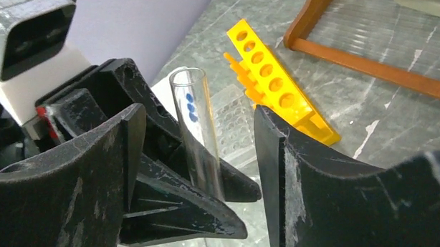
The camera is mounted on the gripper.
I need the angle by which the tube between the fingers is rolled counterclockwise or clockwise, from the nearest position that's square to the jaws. 11 degrees CCW
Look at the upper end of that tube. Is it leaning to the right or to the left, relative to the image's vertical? left
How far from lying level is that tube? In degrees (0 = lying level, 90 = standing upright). 47 degrees
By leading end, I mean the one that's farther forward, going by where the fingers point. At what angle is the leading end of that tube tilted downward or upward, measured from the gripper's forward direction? 56 degrees up
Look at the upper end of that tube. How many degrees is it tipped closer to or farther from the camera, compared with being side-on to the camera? 27 degrees closer
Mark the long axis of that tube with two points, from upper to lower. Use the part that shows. (186, 67) and (211, 202)
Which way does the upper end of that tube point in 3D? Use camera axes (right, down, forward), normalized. (-0.15, -0.90, -0.42)
